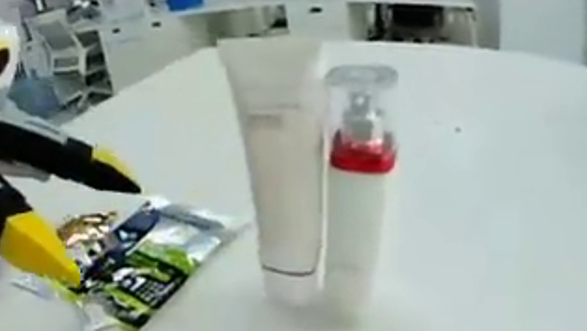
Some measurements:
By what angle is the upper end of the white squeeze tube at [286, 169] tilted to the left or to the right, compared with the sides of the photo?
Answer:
4 degrees to the left
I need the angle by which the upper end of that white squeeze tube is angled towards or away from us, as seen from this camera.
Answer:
29 degrees towards us
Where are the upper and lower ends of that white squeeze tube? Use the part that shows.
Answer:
[271, 34] and [289, 305]
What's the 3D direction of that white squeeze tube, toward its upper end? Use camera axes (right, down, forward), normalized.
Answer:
[-0.05, -0.90, -0.43]
